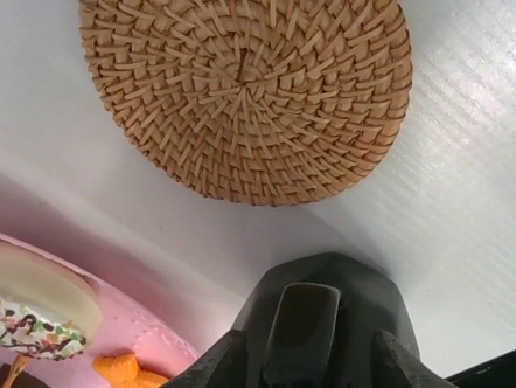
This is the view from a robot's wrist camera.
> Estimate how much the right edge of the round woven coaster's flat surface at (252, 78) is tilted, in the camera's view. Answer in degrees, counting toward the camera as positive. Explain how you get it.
Normal (right, down, forward): (-0.24, 0.63, -0.74)
Result: 16
